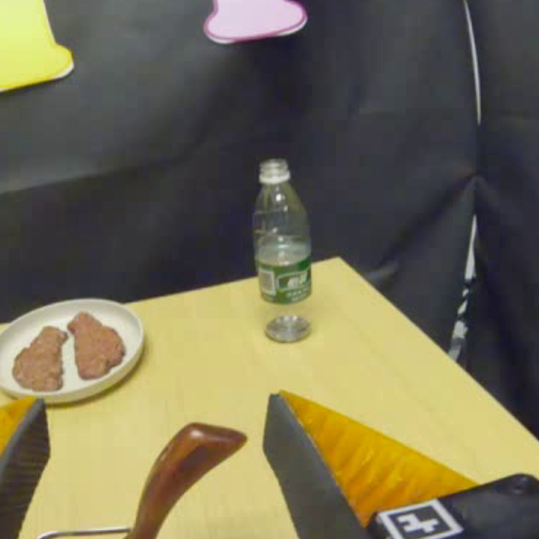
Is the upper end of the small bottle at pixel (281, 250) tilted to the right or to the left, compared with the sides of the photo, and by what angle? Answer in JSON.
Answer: {"direction": "left", "degrees": 4}
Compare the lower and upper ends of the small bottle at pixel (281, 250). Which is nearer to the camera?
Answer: The upper end.
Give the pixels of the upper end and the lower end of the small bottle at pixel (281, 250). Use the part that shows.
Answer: (272, 159) and (286, 341)
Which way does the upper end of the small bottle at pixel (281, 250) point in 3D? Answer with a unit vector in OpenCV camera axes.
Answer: [-0.07, -0.94, -0.33]
